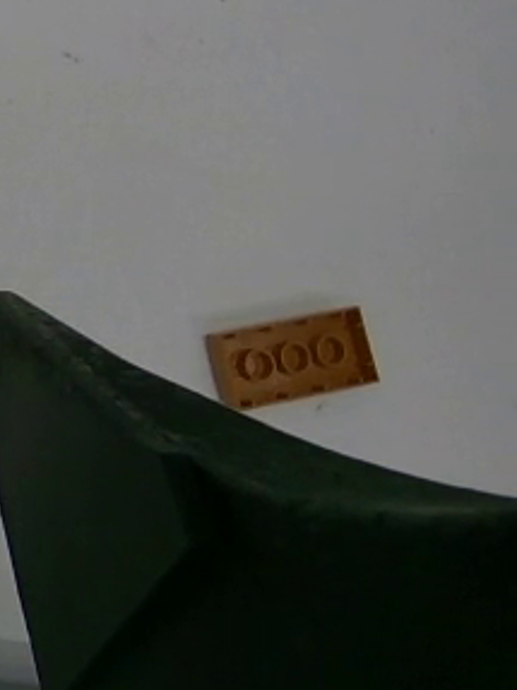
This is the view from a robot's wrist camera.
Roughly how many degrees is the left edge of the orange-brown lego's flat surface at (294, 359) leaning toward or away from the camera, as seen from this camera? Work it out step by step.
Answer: Normal (right, down, forward): [0.55, -0.04, -0.84]
Result: 35° toward the camera
